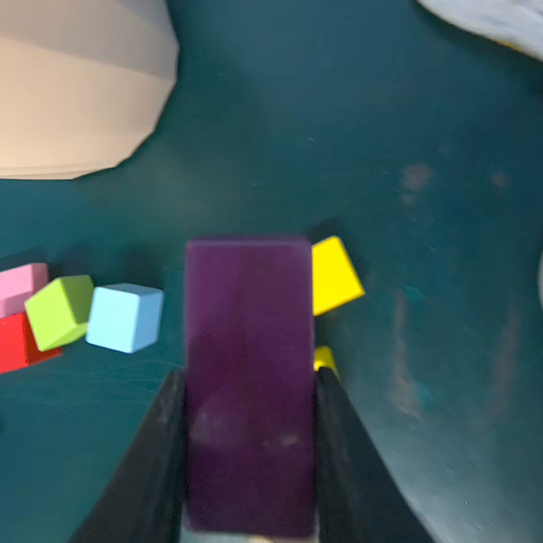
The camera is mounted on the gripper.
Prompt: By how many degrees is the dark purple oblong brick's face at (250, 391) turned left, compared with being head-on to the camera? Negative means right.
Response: 5

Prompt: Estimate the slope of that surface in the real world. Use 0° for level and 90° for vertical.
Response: 12°.

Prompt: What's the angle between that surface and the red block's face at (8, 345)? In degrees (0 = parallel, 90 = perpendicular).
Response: 9°.

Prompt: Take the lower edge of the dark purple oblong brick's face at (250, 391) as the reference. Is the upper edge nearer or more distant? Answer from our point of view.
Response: Nearer.

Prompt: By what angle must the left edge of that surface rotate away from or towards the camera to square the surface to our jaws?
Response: Turn it 6° towards the camera.

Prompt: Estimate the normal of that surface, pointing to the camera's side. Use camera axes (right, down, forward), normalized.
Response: [-0.02, 0.11, -0.99]

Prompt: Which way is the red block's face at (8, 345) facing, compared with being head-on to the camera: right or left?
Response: Left.

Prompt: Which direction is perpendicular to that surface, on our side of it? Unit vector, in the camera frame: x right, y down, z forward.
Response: [-0.16, 0.05, -0.99]

